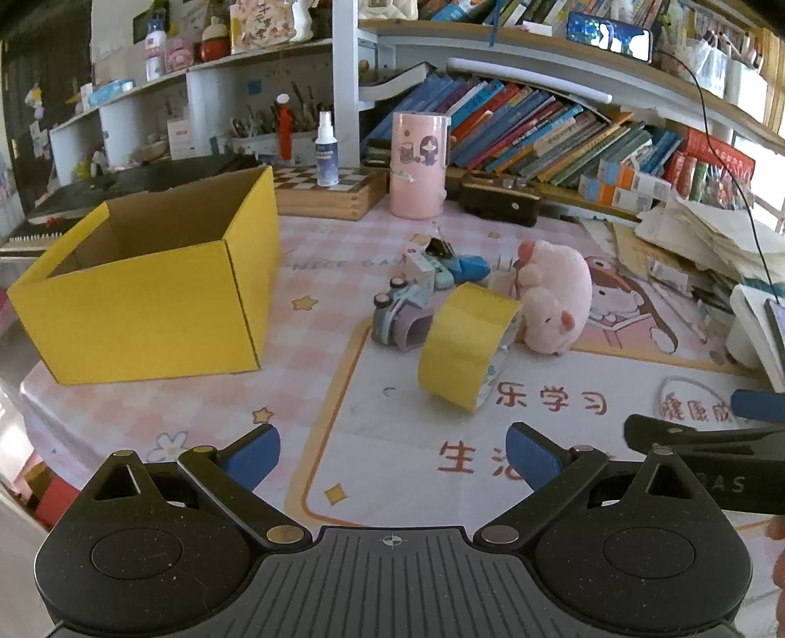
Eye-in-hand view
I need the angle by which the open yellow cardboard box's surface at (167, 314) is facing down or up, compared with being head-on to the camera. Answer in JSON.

{"direction": "down", "degrees": 39}

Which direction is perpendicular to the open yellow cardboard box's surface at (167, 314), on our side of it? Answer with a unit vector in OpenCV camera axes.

[0.21, 0.61, -0.76]

